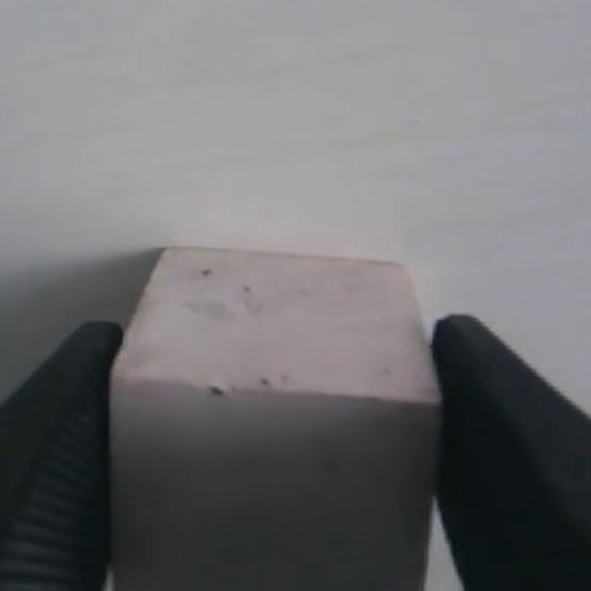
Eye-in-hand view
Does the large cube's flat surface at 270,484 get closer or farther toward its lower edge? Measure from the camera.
farther
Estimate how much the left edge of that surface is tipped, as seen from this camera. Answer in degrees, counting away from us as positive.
2
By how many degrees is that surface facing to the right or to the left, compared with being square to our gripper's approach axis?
2 degrees to the left
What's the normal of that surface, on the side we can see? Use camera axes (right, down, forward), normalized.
[0.00, 0.40, -0.91]
